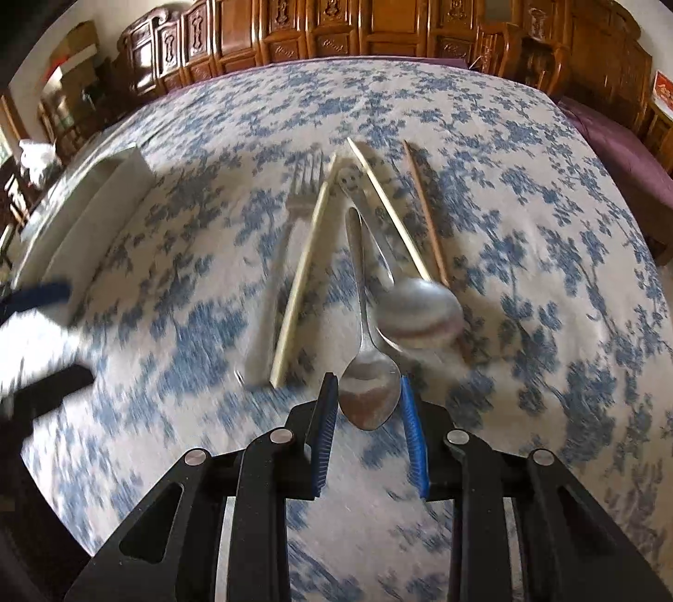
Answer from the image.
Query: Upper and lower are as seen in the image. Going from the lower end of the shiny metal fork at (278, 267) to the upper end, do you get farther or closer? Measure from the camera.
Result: Farther
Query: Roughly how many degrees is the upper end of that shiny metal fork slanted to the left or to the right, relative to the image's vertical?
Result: Right by 15 degrees
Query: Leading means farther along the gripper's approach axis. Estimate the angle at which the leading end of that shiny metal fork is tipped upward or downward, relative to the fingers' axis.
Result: Up by 49 degrees
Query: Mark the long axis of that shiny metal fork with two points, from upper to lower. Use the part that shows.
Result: (316, 150) and (252, 388)
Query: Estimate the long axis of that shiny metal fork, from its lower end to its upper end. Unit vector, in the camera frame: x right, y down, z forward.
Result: [0.11, -0.87, 0.47]
